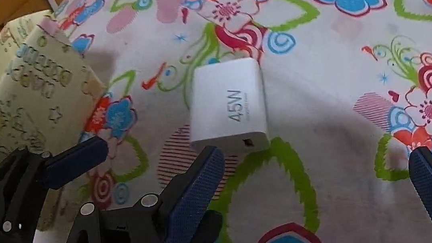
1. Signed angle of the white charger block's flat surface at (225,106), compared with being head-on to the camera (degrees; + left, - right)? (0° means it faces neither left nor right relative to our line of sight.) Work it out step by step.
Normal (right, down, forward): x=-0.34, y=-0.47, z=-0.81
Result: 21
